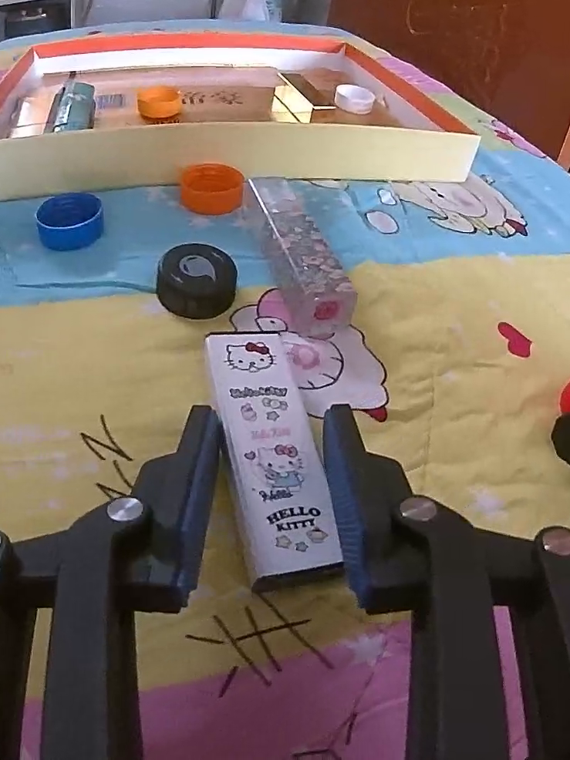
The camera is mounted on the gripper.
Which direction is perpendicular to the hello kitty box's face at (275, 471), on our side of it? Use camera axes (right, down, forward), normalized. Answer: [0.18, -0.63, -0.76]
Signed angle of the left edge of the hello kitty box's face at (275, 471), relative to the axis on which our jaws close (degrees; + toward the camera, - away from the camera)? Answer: 9
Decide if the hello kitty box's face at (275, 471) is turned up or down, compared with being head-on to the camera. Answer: up
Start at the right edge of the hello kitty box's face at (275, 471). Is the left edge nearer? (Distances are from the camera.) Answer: yes
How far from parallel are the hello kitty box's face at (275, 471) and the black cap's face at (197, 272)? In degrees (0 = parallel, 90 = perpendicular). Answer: 5°
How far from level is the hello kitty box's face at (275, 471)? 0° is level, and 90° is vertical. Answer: 3°
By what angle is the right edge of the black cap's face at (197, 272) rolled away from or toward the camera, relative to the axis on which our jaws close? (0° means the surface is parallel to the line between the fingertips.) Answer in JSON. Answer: {"direction": "away", "degrees": 11}
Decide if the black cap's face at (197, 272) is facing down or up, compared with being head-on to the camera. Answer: up
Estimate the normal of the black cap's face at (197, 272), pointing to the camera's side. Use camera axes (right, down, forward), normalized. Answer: [0.22, -0.57, -0.79]
